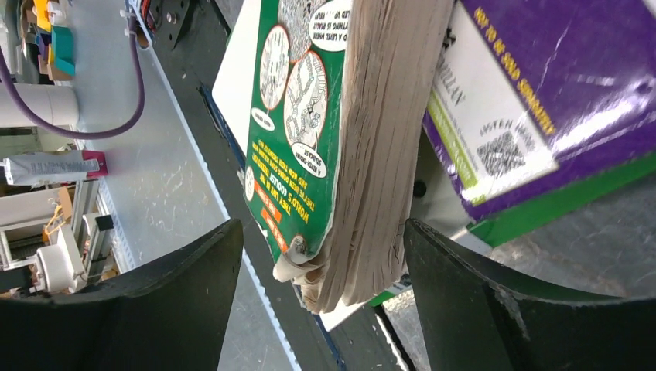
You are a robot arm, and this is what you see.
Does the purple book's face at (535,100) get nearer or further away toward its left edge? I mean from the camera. Further away.
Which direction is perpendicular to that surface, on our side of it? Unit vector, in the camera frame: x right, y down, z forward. (-0.72, 0.06, -0.69)
